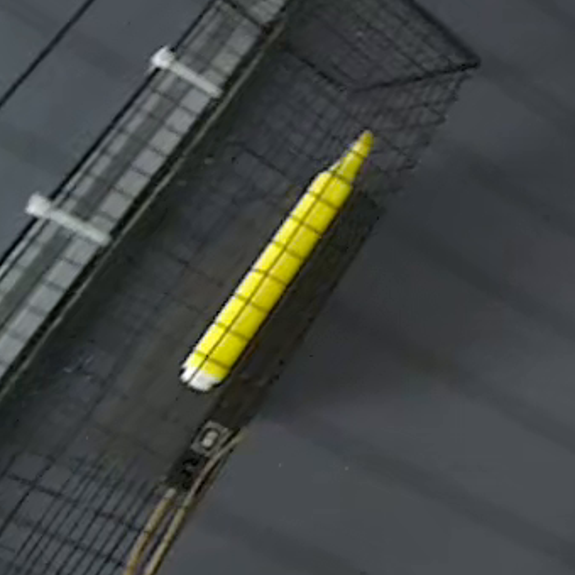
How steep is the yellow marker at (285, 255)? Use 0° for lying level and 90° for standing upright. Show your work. Ends: lower (191, 388); upper (370, 133)
Axis, upper to lower (right, down, forward): [-0.52, 0.83, -0.19]
Up: [-0.86, -0.51, -0.09]
Result: 2 degrees
